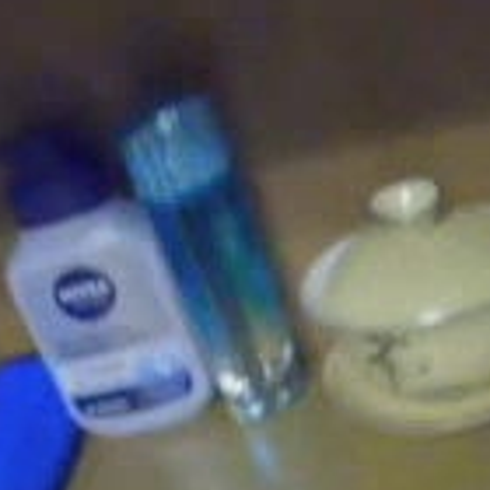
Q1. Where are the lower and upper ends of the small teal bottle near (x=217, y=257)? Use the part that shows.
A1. (x=281, y=412) and (x=154, y=102)

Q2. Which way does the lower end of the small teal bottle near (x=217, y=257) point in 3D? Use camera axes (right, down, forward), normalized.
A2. x=0.30, y=0.86, z=0.41

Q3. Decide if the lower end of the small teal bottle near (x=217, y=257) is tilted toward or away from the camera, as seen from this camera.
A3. Away.

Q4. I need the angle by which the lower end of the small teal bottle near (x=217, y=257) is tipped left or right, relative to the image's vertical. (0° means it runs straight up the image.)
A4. 22 degrees right.

